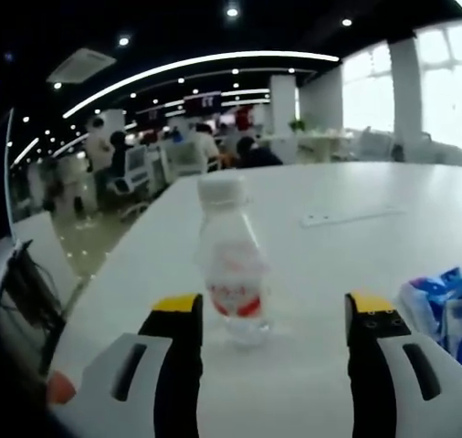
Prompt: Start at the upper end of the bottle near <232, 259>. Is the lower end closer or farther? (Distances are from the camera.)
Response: Farther

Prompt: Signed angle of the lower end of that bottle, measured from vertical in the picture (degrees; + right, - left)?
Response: 11

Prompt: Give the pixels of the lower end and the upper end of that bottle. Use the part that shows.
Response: <252, 345> and <219, 172>

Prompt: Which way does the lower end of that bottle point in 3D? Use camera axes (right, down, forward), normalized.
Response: (0.14, 0.95, 0.27)

